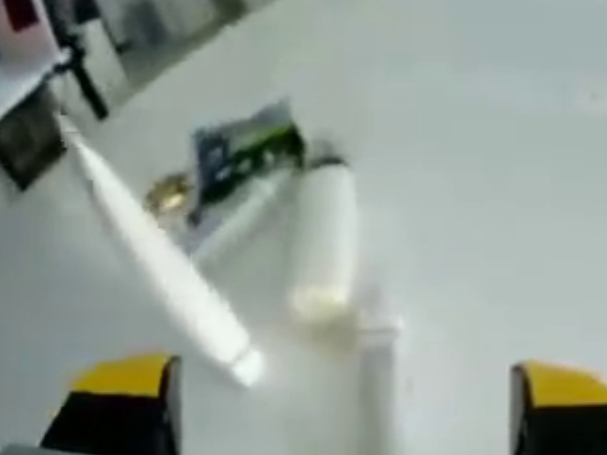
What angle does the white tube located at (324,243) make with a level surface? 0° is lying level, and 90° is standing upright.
1 deg
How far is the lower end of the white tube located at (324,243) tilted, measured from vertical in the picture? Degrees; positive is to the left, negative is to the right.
1
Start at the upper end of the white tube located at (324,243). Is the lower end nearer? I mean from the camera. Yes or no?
yes
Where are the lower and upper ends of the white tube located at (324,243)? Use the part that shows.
(323,325) and (326,161)
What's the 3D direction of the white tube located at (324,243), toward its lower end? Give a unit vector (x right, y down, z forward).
x=-0.05, y=0.73, z=-0.68
